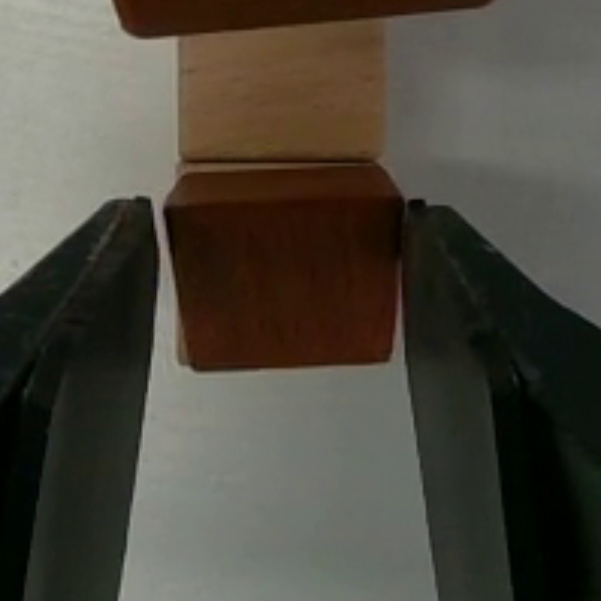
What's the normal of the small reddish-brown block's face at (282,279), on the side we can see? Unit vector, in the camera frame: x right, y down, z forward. (0.01, 0.57, -0.82)
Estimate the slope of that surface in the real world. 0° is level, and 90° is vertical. 20 degrees.
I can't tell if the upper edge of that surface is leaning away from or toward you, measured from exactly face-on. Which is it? Toward.
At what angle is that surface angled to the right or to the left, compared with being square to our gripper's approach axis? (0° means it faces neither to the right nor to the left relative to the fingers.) 0 degrees.
